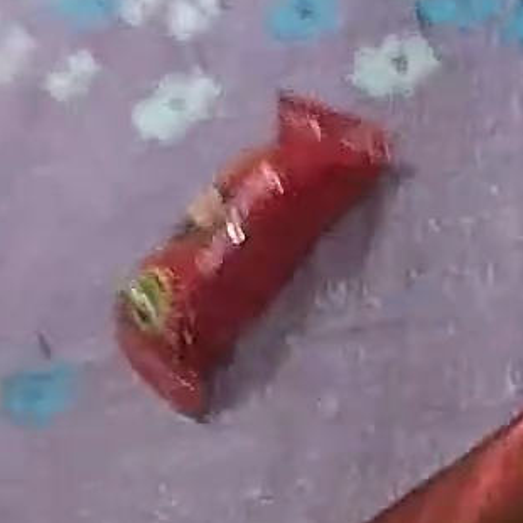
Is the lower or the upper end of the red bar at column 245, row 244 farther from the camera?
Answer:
Upper
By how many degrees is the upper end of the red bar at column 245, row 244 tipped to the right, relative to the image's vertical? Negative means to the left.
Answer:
39
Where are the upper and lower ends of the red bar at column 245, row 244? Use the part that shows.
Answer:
column 357, row 108 and column 136, row 381
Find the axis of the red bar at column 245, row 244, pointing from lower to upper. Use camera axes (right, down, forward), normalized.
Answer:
[0.62, -0.77, 0.16]
